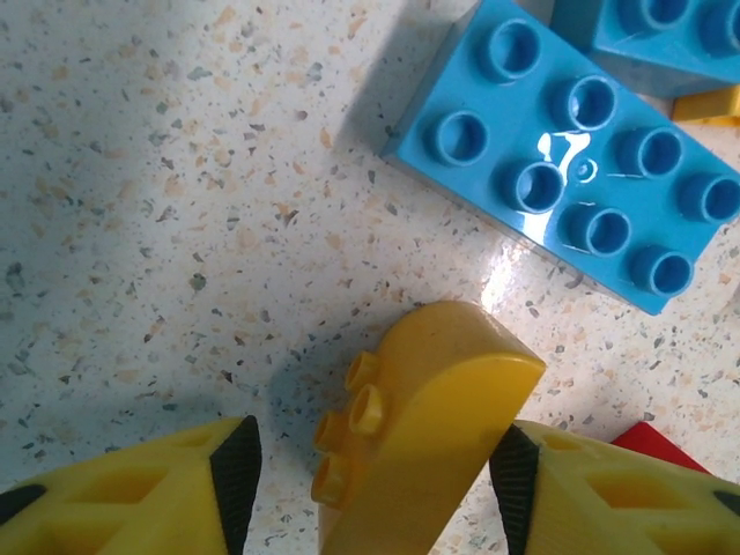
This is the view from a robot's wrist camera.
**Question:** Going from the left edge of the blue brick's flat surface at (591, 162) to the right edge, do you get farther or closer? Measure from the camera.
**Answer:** farther

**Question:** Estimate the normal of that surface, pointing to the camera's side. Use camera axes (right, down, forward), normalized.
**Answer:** (0.12, 0.24, -0.96)

